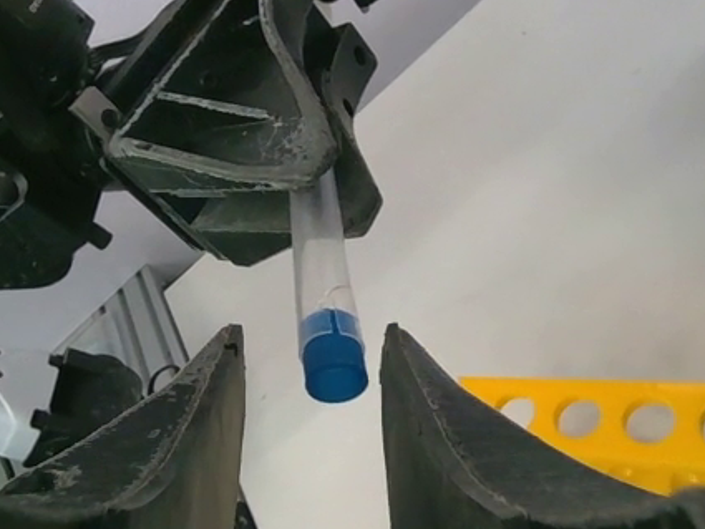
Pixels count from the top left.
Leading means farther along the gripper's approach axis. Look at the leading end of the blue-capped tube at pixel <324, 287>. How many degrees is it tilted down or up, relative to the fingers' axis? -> down by 11°
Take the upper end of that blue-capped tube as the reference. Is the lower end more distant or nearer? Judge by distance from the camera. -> nearer
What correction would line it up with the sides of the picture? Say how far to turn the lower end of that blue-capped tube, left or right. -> turn it left by 6°
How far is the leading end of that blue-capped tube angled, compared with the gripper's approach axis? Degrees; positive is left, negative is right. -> 4
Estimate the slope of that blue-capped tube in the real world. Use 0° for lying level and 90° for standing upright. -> 4°
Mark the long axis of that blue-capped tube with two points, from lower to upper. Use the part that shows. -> <337, 402> and <311, 173>
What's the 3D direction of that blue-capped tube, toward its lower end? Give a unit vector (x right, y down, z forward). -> x=0.10, y=0.65, z=-0.75
